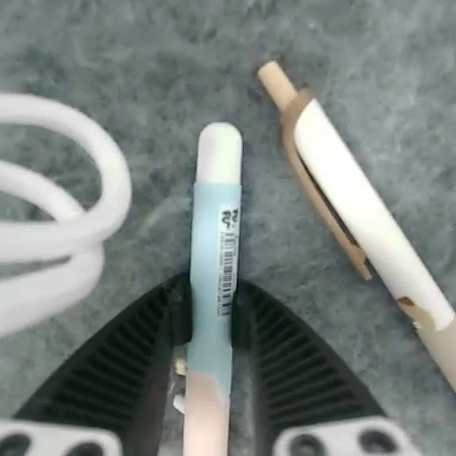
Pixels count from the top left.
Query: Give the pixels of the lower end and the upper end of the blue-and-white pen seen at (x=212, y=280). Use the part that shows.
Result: (x=204, y=455) and (x=220, y=122)
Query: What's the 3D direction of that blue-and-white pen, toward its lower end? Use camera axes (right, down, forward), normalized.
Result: x=-0.05, y=1.00, z=0.05
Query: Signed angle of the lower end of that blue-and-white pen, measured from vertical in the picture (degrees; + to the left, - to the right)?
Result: 3
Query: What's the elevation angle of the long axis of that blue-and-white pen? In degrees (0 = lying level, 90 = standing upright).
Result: 5°
